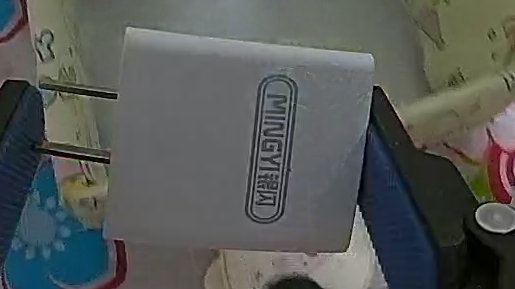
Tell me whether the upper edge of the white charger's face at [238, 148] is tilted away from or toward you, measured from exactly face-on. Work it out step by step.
Normal (right, down, forward): [0.14, 0.19, -0.97]
Result: Toward me.

